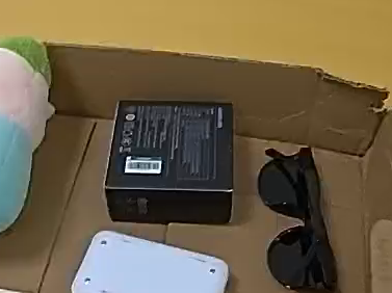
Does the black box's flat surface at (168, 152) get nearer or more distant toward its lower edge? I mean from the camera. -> Nearer
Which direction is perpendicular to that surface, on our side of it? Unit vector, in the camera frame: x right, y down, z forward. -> [0.02, -0.67, -0.74]
